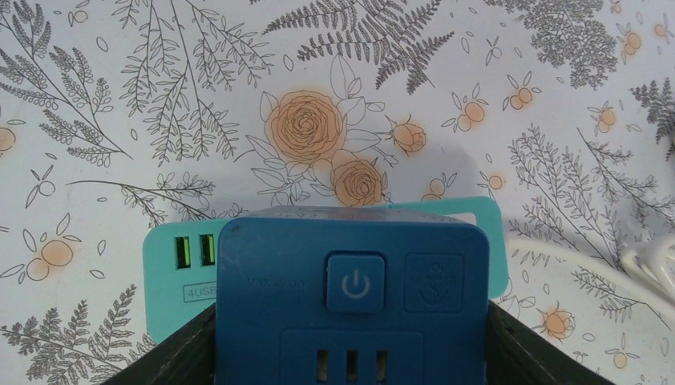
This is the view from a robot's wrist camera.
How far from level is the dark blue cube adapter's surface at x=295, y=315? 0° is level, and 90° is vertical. 11°.
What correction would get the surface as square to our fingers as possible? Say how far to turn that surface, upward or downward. Turn it 26° down.
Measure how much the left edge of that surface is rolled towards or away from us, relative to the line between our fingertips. 2° towards.
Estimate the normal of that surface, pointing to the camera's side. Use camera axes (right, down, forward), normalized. x=0.00, y=-0.01, z=-1.00
